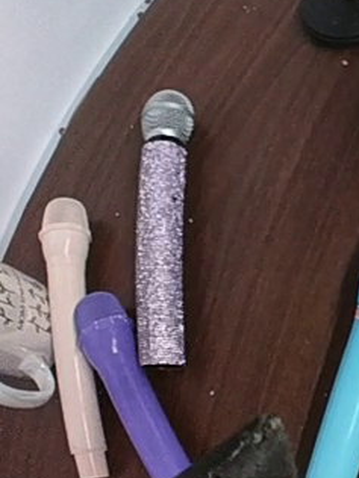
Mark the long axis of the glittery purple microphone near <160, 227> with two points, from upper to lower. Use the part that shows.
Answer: <172, 90> and <163, 365>
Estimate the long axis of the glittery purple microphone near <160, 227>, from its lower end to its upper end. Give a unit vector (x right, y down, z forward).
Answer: x=0.02, y=-0.95, z=0.30
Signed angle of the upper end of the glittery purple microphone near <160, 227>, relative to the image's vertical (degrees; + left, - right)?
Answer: -2
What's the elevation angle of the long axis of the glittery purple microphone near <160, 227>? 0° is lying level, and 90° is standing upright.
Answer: 5°
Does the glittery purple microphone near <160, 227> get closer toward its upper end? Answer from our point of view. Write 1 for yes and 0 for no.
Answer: 0
